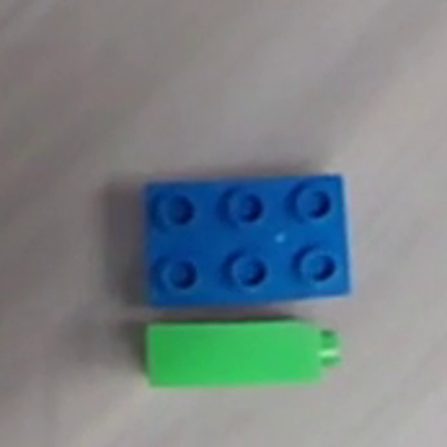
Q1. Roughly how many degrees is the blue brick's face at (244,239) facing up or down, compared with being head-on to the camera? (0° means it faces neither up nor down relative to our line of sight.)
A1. 3 degrees up

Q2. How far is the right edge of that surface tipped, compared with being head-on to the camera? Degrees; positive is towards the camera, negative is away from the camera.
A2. -4

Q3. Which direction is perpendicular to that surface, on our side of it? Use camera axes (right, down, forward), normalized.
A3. [0.05, -0.07, -1.00]

